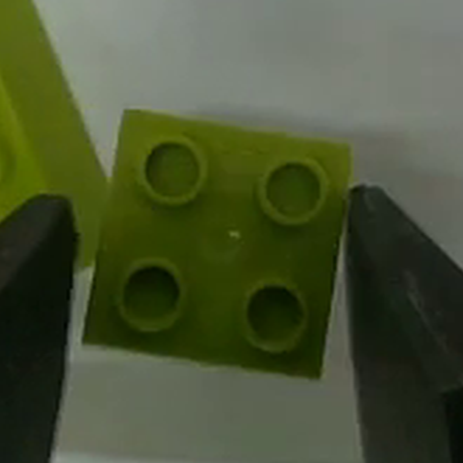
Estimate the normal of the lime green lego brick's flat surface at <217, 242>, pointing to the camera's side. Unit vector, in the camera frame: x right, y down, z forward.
(-0.02, 0.05, -1.00)
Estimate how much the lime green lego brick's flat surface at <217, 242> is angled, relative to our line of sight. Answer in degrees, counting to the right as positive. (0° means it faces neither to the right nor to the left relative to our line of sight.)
-2
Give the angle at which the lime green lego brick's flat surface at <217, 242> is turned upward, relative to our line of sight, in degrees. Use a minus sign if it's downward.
-3
